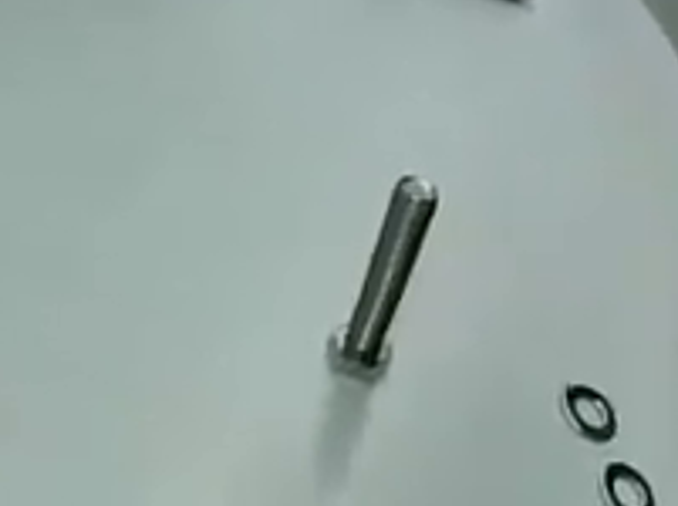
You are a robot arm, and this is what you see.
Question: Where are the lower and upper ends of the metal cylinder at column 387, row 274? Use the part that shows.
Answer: column 350, row 371 and column 422, row 178

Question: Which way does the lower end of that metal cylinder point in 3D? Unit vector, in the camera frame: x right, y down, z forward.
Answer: [-0.22, 0.73, 0.65]

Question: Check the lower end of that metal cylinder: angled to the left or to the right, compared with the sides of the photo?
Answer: left

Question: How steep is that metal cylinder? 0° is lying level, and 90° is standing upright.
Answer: 90°

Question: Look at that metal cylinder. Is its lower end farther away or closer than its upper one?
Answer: farther away

